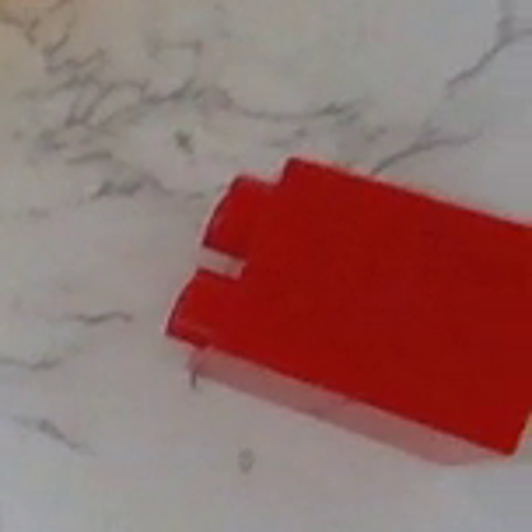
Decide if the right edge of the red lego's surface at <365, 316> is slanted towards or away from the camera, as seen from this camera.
Away.
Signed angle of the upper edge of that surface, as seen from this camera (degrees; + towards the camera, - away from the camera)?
-7
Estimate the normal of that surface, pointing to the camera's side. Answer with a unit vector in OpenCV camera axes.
[0.13, -0.14, -0.98]
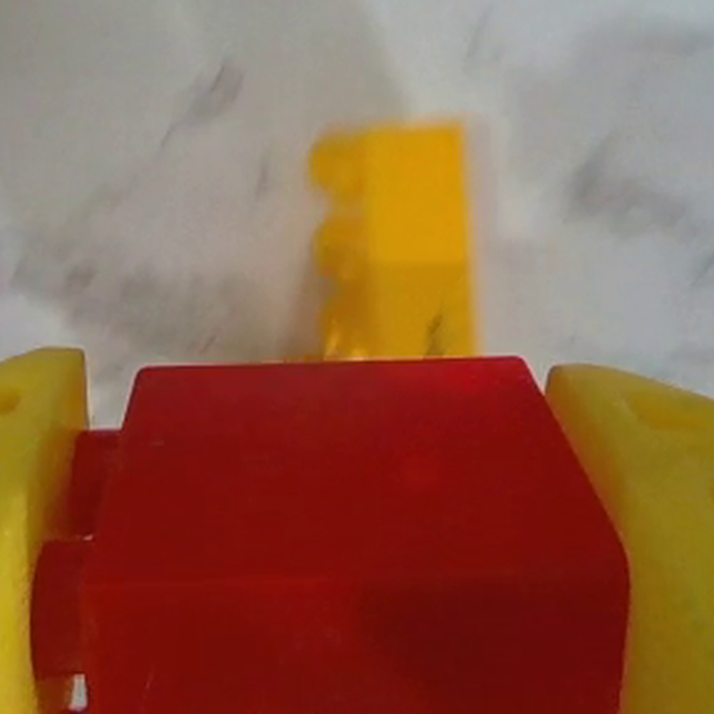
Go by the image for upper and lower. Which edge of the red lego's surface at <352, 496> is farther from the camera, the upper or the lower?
Upper.
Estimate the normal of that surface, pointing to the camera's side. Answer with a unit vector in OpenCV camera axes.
[0.04, -0.85, -0.52]
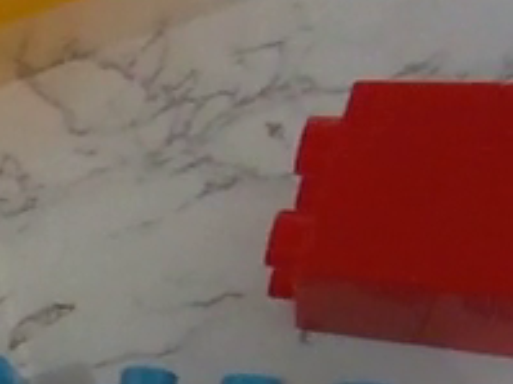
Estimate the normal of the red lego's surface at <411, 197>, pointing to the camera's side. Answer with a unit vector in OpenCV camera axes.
[-0.08, -0.36, -0.93]
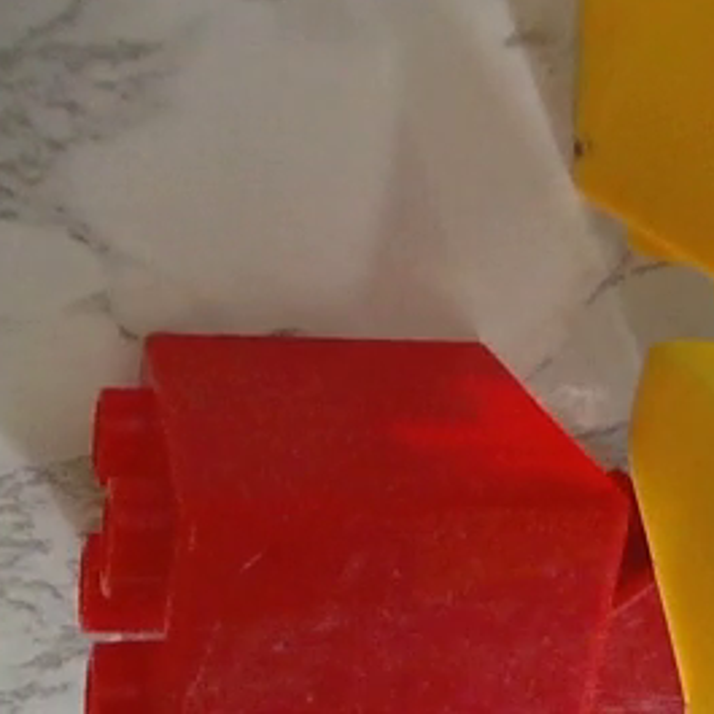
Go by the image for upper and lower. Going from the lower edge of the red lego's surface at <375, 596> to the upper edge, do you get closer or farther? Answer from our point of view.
Closer.
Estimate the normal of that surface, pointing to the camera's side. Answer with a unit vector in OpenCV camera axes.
[0.27, 0.43, -0.86]
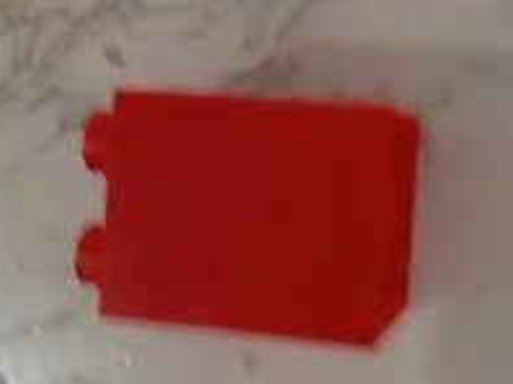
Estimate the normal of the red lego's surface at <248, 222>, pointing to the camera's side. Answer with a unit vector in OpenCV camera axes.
[-0.26, 0.07, -0.96]
